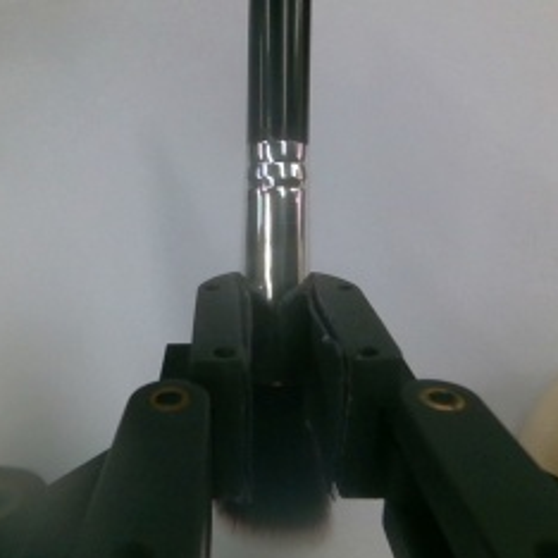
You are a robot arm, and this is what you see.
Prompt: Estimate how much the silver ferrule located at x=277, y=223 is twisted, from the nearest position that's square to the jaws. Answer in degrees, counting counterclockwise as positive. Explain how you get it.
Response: Ends: upper x=276, y=141; lower x=277, y=301
Axis, lower to upper (right, down, forward): x=0.00, y=-0.99, z=-0.14
Fingers: x=-0.10, y=-0.30, z=0.95
Result: 1

